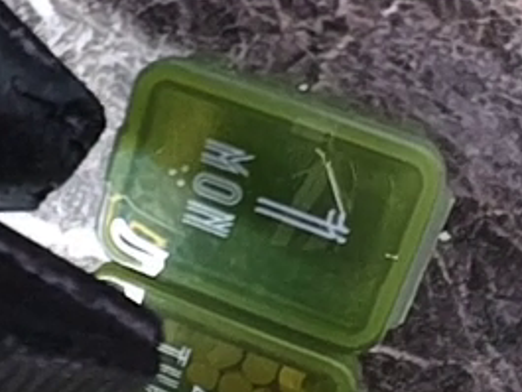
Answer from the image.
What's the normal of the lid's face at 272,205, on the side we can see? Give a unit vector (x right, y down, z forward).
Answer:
(-0.21, 0.20, -0.96)
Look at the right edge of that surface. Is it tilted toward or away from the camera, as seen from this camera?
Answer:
toward
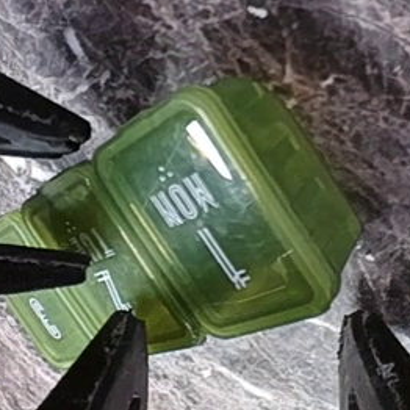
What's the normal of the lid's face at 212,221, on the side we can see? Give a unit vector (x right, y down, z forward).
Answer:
(-0.49, 0.38, -0.79)
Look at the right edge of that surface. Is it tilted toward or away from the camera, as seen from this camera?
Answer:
toward
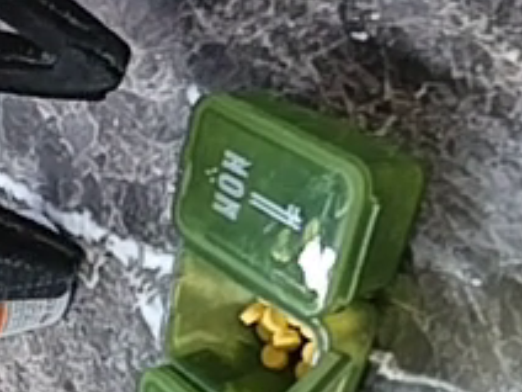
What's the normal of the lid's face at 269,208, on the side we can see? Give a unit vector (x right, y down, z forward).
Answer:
(-0.67, 0.09, -0.74)
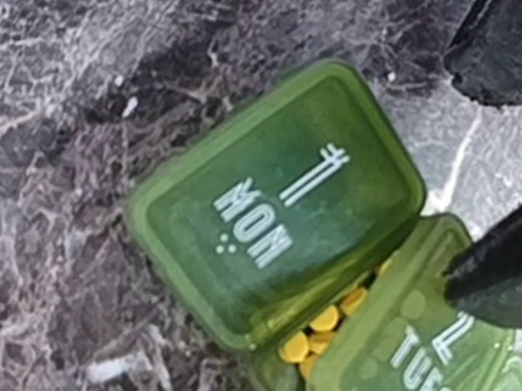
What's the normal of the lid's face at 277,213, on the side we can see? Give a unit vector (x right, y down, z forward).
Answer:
(0.24, 0.01, -0.97)
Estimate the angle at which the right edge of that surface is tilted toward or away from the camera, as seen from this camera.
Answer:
15° away
